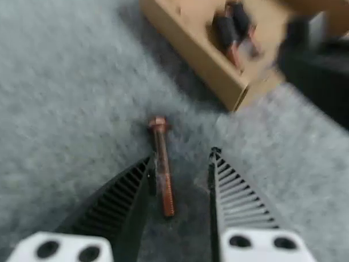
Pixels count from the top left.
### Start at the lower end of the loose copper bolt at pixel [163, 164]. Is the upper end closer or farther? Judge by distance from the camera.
farther

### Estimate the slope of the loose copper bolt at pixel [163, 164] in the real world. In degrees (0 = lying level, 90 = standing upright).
6°

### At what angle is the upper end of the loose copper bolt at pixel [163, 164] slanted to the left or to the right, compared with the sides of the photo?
7° left

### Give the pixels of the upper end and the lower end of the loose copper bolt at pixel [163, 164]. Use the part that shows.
[157, 116] and [169, 216]

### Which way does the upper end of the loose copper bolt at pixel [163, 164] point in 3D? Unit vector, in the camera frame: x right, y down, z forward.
[-0.13, -0.92, 0.36]

